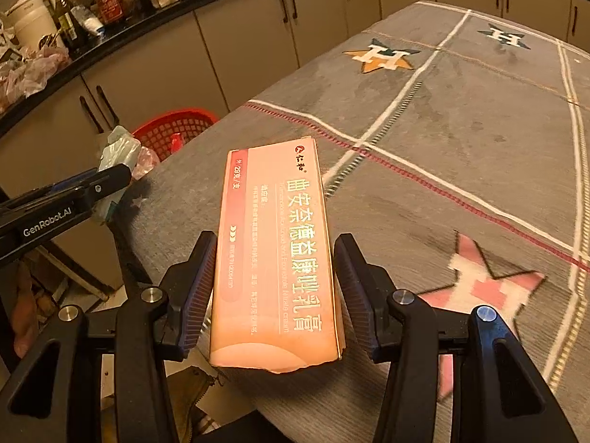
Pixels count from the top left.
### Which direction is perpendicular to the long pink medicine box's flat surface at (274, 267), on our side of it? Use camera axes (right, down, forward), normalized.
x=-0.13, y=-0.51, z=-0.85

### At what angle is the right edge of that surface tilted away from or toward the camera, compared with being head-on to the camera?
Toward by 11°

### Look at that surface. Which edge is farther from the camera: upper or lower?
Upper

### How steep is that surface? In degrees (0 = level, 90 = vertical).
4°

